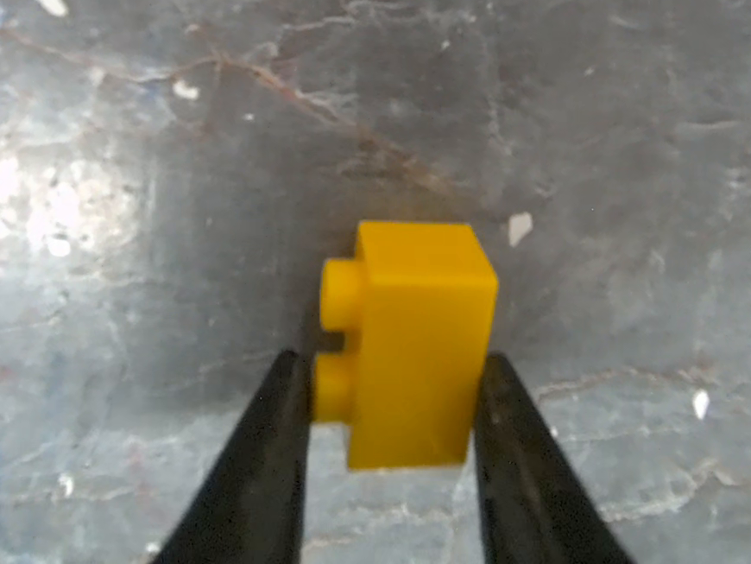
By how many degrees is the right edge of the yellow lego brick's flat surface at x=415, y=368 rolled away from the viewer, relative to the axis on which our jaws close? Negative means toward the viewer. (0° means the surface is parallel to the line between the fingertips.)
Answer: 7
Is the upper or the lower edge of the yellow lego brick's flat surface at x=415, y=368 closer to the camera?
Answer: upper
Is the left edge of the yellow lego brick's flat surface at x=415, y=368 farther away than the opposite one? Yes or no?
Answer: no
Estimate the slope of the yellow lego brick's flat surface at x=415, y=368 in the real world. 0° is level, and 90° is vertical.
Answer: 3°
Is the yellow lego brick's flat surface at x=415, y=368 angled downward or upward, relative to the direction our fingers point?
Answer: up
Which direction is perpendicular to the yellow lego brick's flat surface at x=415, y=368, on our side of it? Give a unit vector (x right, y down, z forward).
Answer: (0.08, 0.54, -0.84)
